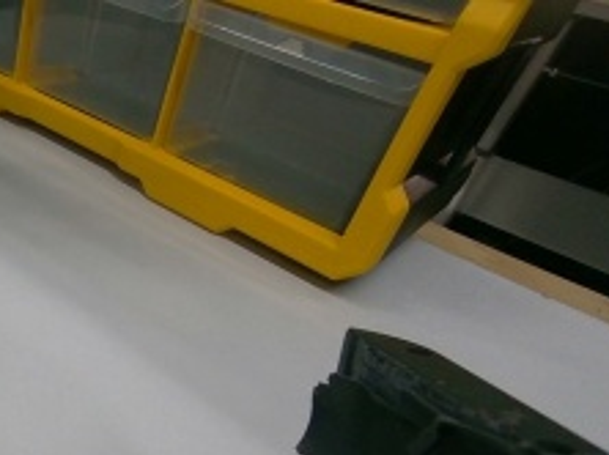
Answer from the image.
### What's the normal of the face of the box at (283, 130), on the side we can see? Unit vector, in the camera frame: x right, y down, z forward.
(-0.42, 0.27, -0.86)

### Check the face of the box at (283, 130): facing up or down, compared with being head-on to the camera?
Down

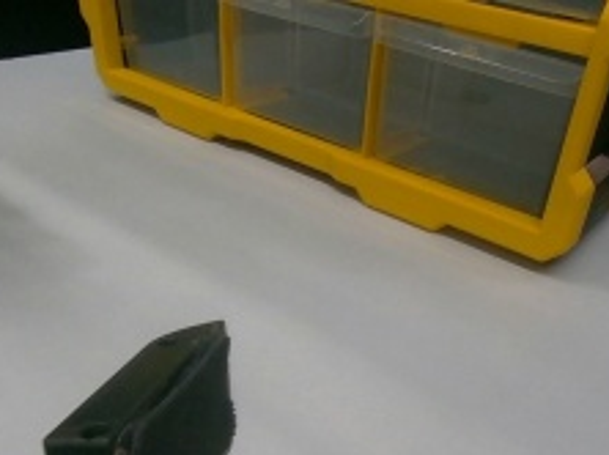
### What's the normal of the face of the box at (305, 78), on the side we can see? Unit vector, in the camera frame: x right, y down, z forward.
(-0.67, 0.36, -0.65)

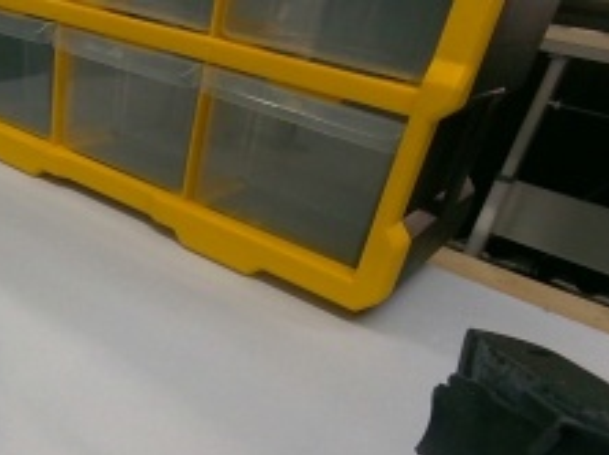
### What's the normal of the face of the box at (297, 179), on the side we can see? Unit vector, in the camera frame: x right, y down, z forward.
(-0.47, 0.26, -0.84)

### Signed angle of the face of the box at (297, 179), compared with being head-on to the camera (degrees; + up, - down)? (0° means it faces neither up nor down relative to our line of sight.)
-13

